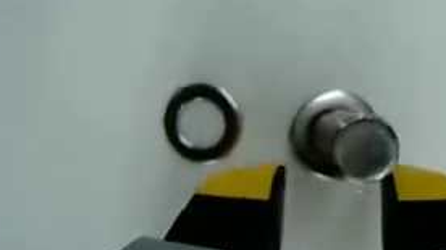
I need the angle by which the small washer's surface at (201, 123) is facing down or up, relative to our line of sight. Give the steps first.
Normal (right, down, forward): (-0.18, 0.06, -0.98)
Result: 3 degrees down
